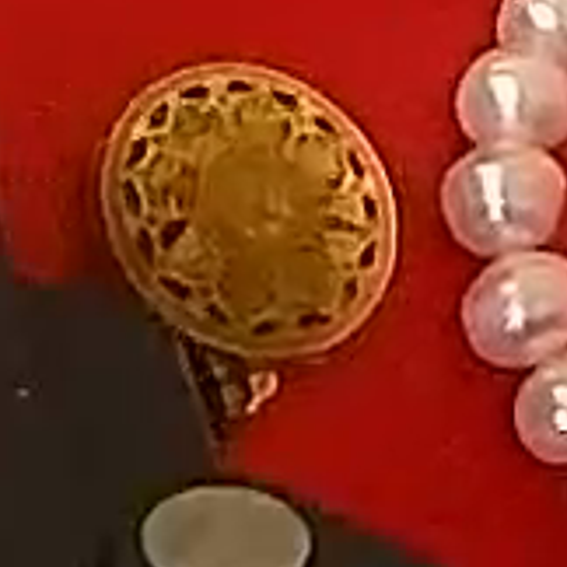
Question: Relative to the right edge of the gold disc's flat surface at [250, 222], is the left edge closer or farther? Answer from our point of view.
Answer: Closer.

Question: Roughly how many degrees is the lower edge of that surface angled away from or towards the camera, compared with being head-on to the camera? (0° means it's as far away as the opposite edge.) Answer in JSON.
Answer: {"direction": "towards", "degrees": 24}

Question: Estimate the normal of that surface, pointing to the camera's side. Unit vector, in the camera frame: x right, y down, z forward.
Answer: (0.41, -0.34, -0.85)

